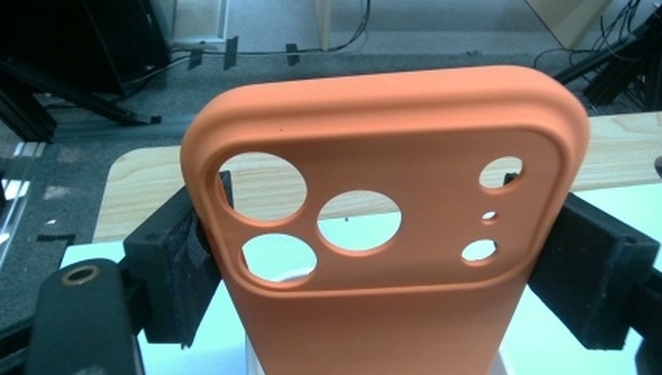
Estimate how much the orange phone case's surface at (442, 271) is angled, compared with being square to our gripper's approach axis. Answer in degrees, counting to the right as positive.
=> 0
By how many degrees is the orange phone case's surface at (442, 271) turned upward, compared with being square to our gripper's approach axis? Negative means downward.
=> -15
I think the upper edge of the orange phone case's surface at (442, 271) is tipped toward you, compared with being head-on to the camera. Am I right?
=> yes
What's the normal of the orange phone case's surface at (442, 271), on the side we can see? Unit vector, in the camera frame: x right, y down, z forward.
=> x=0.01, y=0.53, z=-0.85
